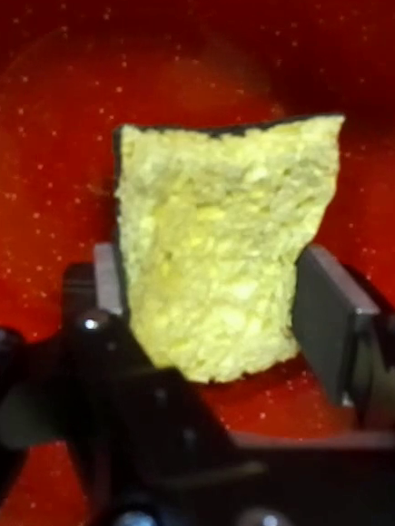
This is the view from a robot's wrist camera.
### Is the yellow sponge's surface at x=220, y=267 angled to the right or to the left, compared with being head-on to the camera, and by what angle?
Right by 19°.

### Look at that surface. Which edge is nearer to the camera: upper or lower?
Upper.

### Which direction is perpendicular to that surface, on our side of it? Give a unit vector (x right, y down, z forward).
x=0.28, y=0.35, z=-0.89

